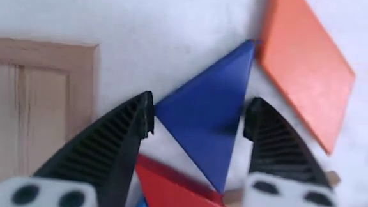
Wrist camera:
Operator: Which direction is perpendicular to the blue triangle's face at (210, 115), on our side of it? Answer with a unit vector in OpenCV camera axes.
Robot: x=-0.05, y=0.41, z=-0.91
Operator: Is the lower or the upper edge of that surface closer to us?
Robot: Upper.
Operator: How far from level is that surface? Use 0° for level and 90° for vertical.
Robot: 1°.
